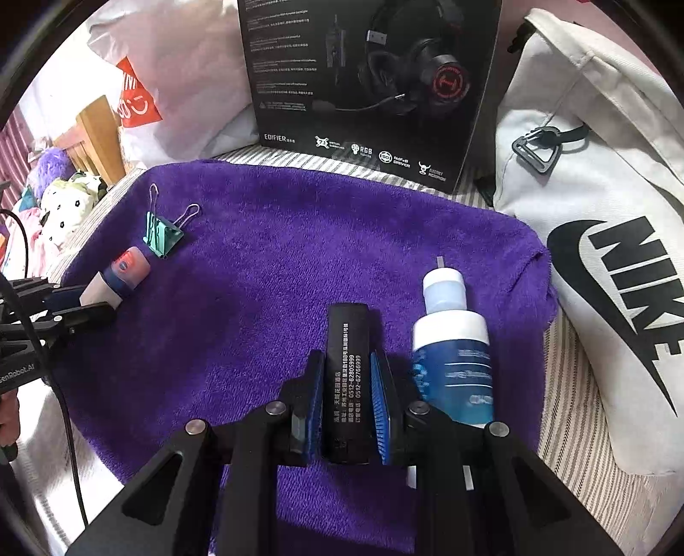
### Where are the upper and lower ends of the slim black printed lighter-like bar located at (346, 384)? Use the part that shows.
(348, 303) and (344, 464)

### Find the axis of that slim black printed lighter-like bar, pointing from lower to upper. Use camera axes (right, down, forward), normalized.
(0.03, -0.81, 0.58)

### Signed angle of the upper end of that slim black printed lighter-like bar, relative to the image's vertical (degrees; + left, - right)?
-1

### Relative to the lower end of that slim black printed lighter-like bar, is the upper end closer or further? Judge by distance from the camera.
further

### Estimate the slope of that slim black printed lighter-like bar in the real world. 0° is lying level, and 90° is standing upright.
2 degrees

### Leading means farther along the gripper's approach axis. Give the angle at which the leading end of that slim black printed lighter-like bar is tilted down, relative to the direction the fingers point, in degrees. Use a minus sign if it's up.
-43

